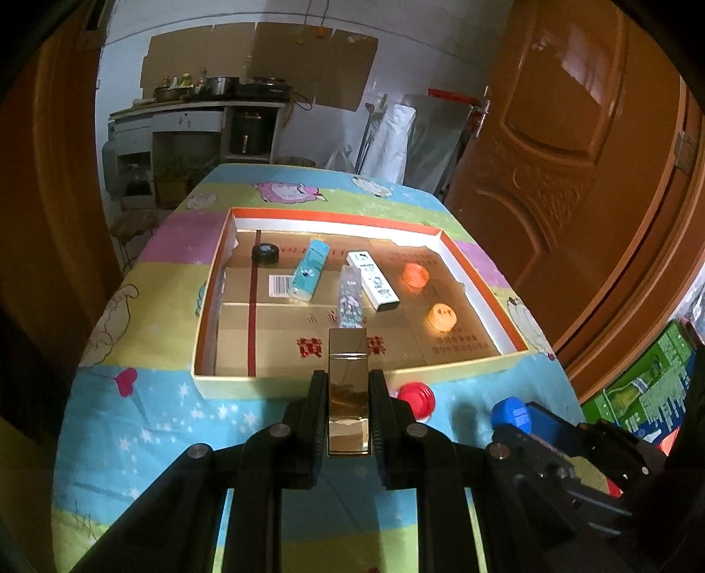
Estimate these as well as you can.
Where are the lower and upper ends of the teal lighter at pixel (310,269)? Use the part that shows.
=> (298,299) and (321,240)
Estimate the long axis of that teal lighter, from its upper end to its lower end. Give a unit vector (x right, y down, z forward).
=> [-0.13, 0.67, -0.73]
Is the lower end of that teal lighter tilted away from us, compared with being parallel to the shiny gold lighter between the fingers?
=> No.
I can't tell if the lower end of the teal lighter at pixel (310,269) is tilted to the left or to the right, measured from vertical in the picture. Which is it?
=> To the left.
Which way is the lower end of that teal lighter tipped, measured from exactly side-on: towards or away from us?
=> Towards us.
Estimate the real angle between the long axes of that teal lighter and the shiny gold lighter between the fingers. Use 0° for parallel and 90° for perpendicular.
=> 19°.
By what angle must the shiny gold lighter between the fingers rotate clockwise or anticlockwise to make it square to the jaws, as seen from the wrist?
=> Turn it 3° clockwise.
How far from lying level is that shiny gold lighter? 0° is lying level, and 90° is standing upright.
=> 18°.
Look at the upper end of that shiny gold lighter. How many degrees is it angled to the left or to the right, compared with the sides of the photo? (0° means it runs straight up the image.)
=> 2° to the left.
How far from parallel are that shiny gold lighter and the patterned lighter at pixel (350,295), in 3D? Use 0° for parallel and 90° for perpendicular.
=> 17°.
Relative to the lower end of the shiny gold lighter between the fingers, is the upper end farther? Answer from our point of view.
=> Yes.
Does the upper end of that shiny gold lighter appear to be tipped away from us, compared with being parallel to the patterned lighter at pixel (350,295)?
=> No.
